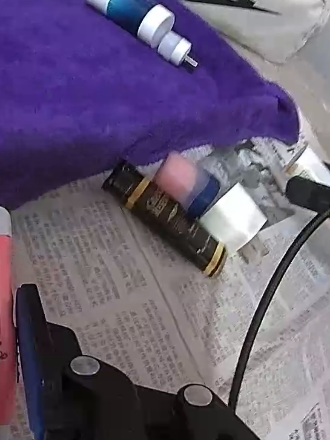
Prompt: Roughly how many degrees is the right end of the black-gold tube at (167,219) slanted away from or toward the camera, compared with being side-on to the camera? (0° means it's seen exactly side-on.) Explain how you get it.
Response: Ends: right (219,269); left (112,170)
Axis, left to right (right, down, forward): (0.74, 0.66, 0.14)
Result: 8 deg away from the camera.

